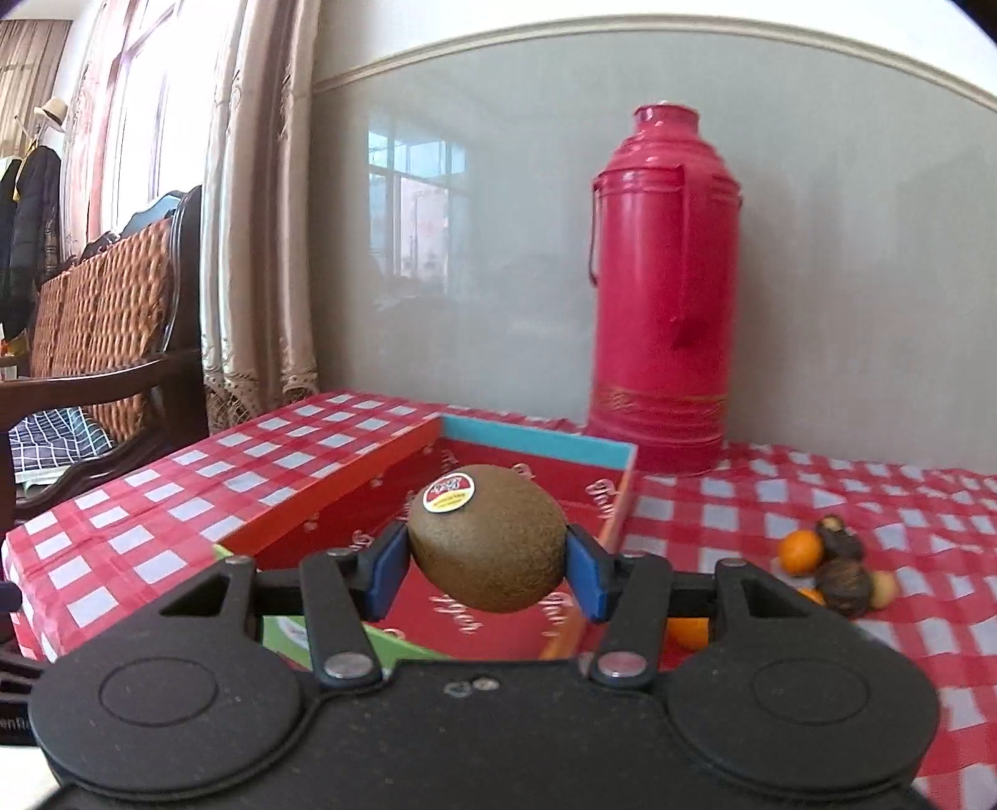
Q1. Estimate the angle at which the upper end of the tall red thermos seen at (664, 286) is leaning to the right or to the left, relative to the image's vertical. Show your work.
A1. Ends: upper (664, 102); lower (644, 471)
Result: to the right by 3°

